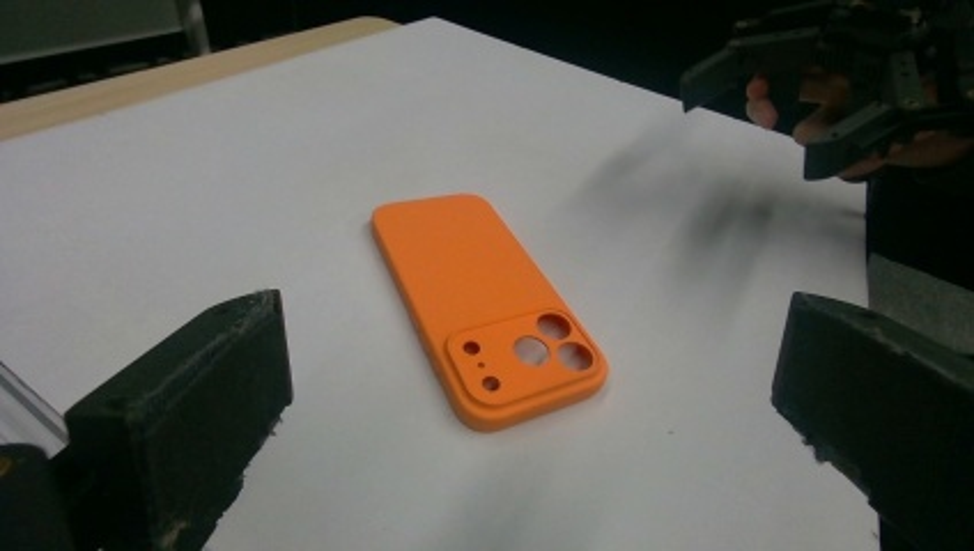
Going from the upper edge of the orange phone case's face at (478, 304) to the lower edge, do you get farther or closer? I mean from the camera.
Closer
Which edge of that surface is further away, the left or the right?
The right edge
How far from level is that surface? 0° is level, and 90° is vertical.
2°
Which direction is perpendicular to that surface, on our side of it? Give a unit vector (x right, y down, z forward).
x=0.15, y=-0.75, z=-0.65
